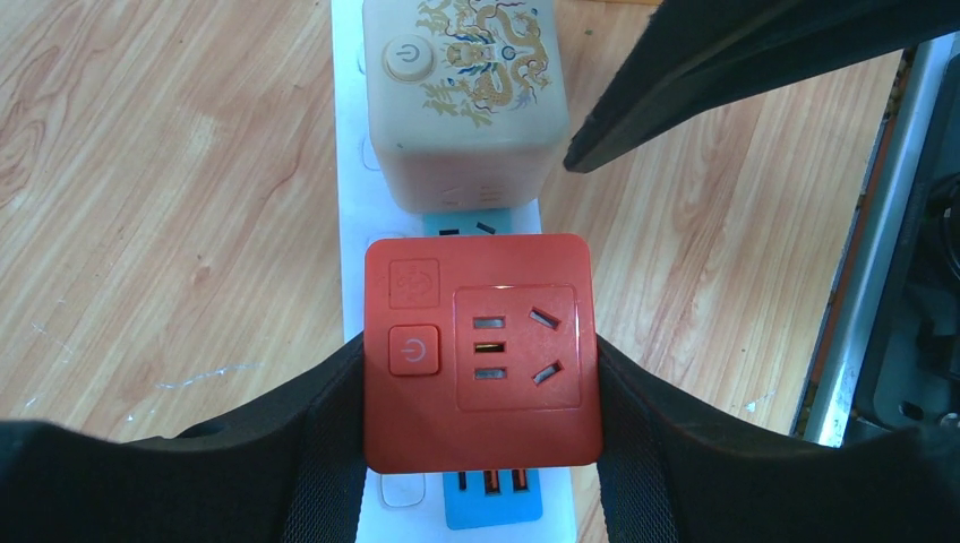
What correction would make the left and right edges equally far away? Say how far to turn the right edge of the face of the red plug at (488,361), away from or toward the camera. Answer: Turn it 2 degrees toward the camera.
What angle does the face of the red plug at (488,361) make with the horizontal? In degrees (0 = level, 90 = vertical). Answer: 3 degrees.
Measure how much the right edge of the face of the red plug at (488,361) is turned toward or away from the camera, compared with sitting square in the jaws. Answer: 2 degrees away from the camera.
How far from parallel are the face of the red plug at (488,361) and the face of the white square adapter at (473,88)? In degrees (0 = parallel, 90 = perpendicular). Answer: 4 degrees.
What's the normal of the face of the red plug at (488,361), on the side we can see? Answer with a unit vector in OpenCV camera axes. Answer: x=0.01, y=-0.15, z=-0.99
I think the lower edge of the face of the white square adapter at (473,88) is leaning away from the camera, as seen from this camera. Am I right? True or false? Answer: False.
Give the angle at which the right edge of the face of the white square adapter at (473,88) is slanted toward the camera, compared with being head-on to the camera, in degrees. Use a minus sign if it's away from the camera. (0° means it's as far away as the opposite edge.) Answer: -3
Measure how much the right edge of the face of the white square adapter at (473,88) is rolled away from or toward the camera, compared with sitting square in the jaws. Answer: 5 degrees away from the camera.
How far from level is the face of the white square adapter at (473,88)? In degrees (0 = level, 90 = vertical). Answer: 2 degrees.
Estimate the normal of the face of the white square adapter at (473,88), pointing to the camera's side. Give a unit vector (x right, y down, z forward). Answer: x=0.06, y=-0.19, z=-0.98
